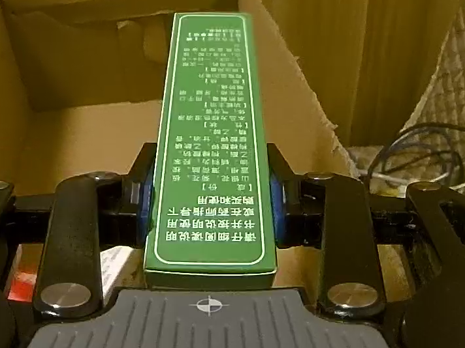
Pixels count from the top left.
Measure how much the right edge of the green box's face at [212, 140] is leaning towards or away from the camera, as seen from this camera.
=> 3 degrees towards.
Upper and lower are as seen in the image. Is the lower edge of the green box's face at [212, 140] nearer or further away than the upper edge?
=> Nearer.
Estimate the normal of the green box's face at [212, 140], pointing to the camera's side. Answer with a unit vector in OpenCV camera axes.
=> (-0.01, -0.65, -0.76)
